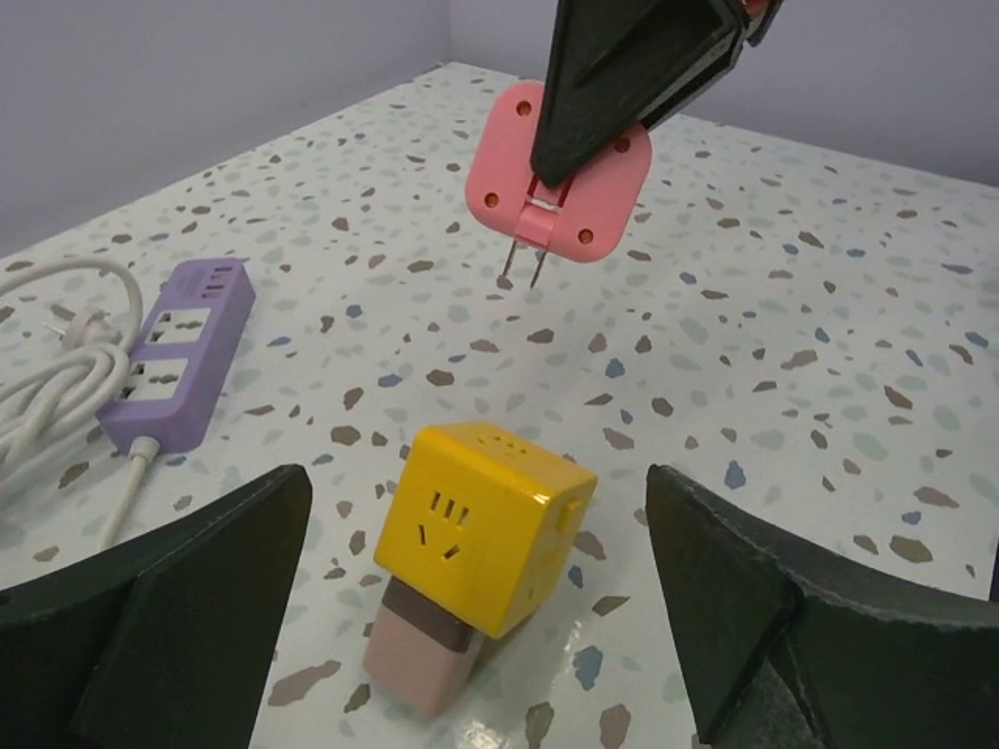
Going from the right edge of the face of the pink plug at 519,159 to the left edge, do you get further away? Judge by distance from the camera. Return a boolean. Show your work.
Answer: Normal (right, down, forward): (-0.24, 0.14, -0.96)
Result: True
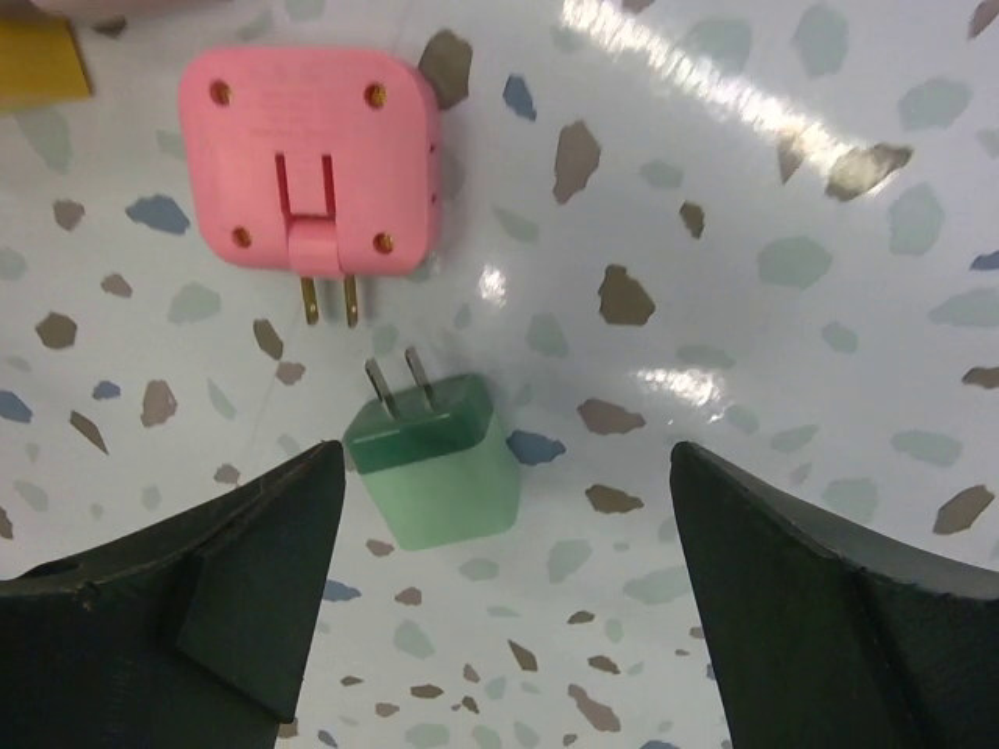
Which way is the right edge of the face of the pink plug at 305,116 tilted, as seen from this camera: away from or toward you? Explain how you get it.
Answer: Normal (right, down, forward): (-0.13, 0.39, -0.91)
Result: Toward
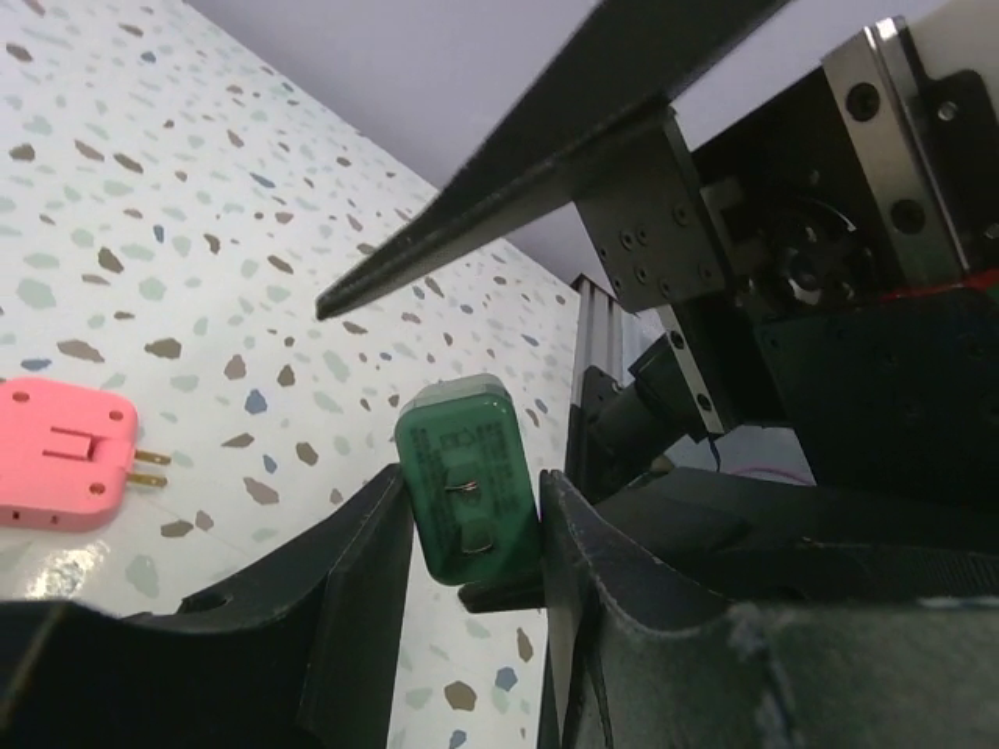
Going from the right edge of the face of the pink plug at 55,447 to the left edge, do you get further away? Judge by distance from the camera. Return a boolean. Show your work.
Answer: Normal (right, down, forward): (0.58, -0.62, -0.53)
Result: False
